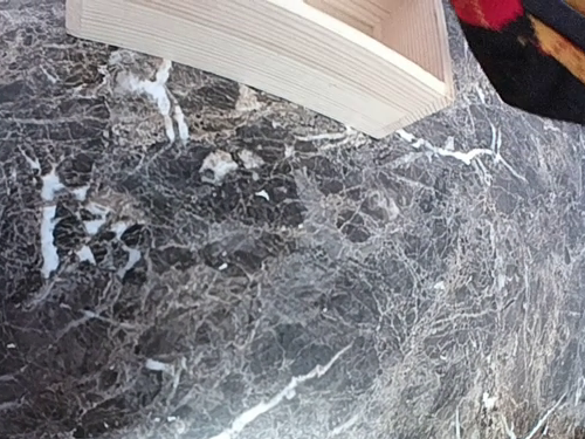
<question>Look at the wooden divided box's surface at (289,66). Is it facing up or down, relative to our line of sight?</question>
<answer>Down.</answer>
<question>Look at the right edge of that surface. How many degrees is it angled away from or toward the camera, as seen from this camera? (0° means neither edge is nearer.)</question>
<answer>9 degrees toward the camera.</answer>
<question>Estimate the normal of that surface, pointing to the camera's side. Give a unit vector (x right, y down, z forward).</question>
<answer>(-0.13, 0.95, -0.29)</answer>
